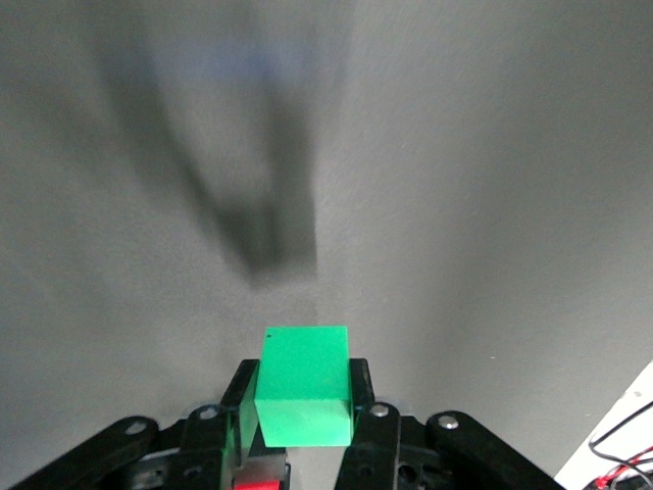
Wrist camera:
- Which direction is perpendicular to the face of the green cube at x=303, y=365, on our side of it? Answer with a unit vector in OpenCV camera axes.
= x=0.00, y=-0.83, z=-0.56
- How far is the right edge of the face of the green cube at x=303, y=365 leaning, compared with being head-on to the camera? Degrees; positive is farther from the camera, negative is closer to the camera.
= -3
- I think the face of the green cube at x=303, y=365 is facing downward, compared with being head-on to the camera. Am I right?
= no
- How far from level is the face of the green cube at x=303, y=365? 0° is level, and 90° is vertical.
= 89°
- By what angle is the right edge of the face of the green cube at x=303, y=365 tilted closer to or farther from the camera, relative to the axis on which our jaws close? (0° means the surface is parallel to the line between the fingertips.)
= 1° farther
